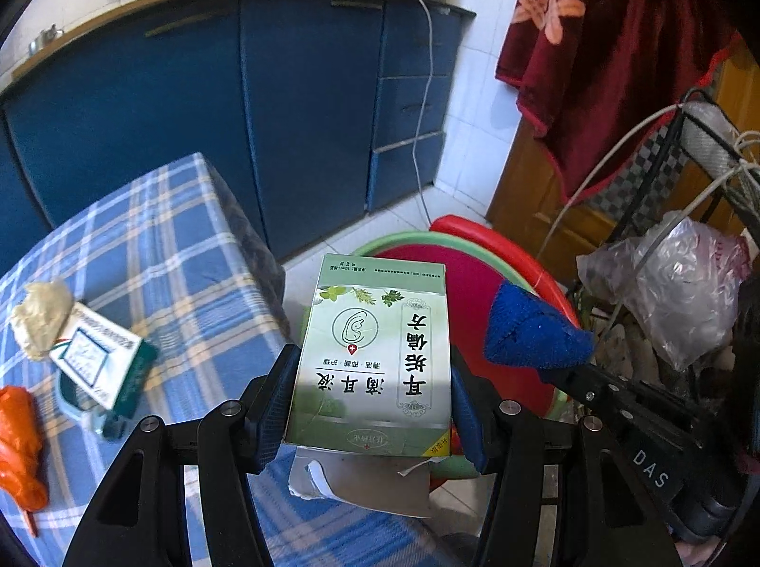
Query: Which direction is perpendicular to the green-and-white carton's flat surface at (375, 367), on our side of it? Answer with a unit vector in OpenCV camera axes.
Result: (0.03, -0.57, -0.82)
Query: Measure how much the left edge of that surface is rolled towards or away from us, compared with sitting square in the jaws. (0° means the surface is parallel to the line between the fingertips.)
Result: 0 deg.
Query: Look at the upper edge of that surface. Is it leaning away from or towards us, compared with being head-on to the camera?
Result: Away from us.
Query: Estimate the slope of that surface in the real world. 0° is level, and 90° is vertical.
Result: 5 deg.
